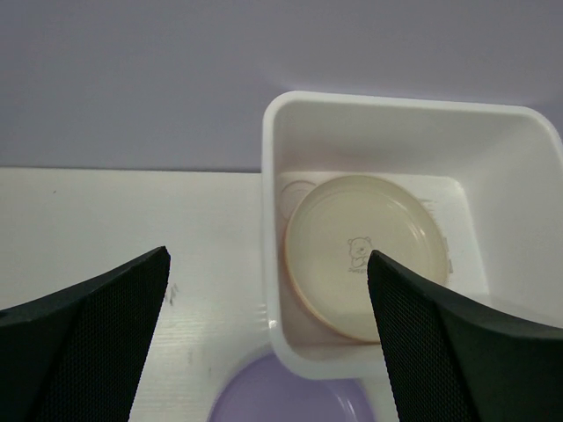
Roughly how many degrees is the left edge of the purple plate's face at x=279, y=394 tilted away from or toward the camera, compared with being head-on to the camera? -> Toward by 7 degrees
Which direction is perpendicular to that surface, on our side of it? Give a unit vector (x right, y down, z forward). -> [0.12, -0.31, -0.94]
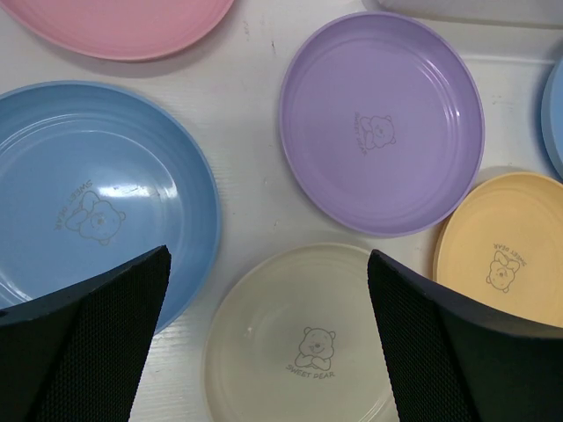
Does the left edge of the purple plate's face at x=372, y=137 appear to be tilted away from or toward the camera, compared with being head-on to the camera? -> Toward
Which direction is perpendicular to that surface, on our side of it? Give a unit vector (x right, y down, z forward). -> [0.20, -0.03, -0.98]
